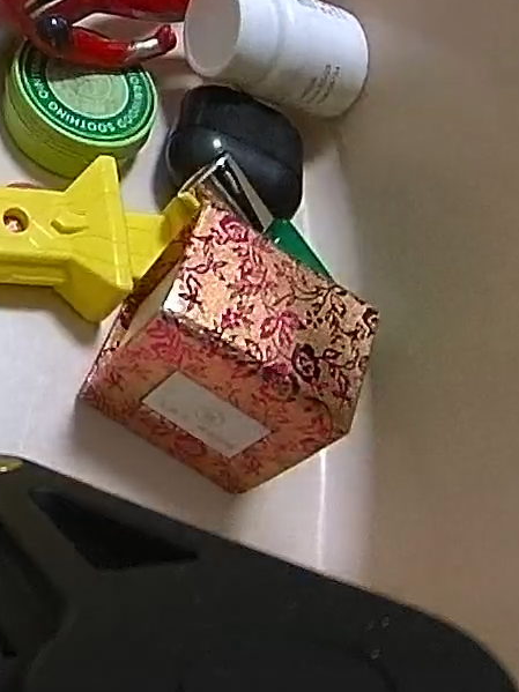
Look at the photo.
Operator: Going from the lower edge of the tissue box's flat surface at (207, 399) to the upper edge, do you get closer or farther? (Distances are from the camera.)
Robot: Closer.
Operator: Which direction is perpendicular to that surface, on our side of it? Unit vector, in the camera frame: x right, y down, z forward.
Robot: [-0.25, 0.74, -0.62]
